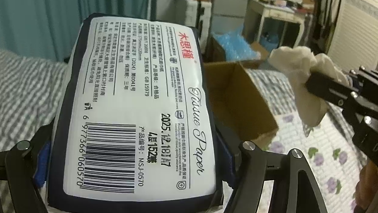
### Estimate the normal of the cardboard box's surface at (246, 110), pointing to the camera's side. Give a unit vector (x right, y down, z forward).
[-0.96, 0.05, -0.29]

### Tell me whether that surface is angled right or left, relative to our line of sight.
Left.

